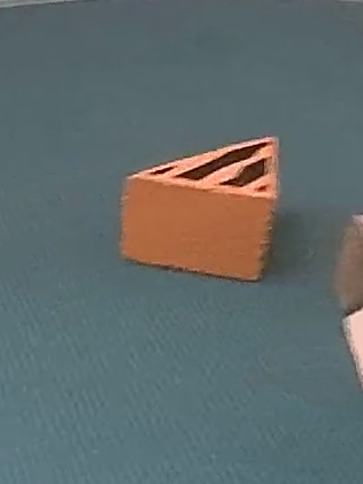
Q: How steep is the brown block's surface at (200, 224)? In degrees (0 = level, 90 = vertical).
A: 89 degrees
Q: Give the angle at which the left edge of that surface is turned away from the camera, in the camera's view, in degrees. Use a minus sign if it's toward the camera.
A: 6
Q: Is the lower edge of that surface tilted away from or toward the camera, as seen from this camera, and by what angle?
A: away from the camera by 31 degrees
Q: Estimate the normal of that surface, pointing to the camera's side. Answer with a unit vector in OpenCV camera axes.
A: x=-0.11, y=0.54, z=-0.83
